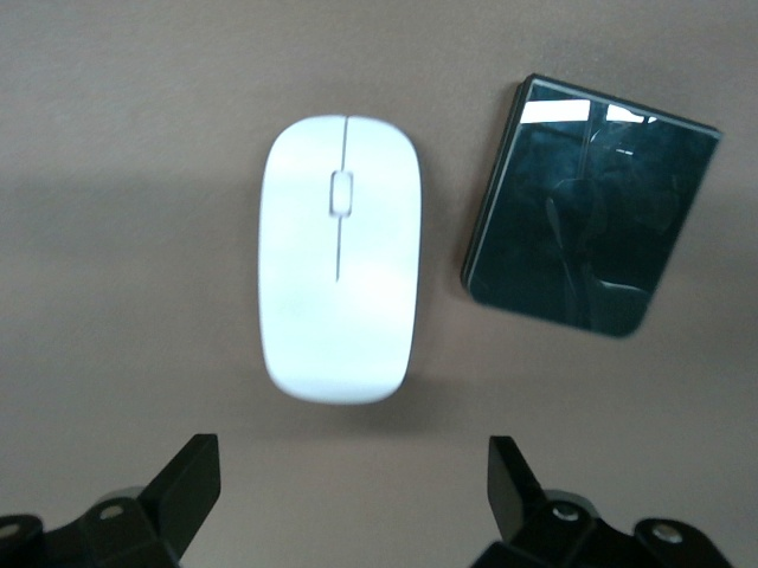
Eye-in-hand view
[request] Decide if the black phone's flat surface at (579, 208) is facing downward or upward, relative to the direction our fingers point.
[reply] down
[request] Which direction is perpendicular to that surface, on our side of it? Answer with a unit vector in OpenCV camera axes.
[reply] (-0.01, 0.24, -0.97)
